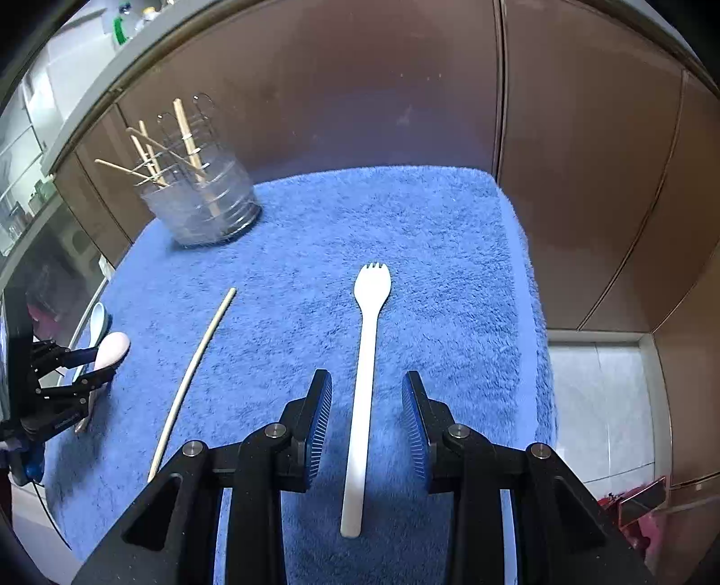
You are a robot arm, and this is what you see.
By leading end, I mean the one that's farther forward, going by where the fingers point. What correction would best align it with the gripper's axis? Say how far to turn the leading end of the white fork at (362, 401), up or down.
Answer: Turn it down by 40°.
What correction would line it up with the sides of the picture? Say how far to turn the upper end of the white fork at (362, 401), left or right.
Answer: Turn it left by 5°.
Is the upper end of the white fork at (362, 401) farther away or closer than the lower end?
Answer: Farther away.
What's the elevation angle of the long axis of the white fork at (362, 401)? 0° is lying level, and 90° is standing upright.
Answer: 1°.
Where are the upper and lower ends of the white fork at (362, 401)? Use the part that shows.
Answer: (374, 262) and (351, 538)
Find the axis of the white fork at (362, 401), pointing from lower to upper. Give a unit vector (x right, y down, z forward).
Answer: [0.09, -0.78, 0.62]
